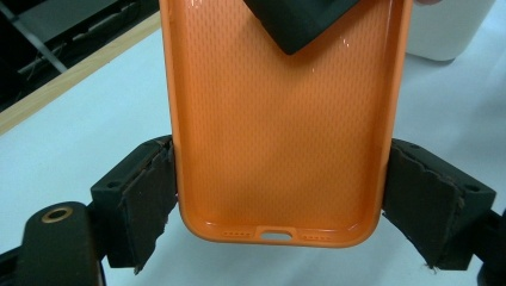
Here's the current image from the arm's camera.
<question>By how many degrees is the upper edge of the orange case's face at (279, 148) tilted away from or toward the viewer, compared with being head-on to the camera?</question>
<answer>7 degrees toward</answer>
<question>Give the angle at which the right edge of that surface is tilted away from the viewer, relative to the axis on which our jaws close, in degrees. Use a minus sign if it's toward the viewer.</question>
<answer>-5</answer>
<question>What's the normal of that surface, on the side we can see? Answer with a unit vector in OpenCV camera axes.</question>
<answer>x=-0.09, y=0.11, z=-0.99</answer>
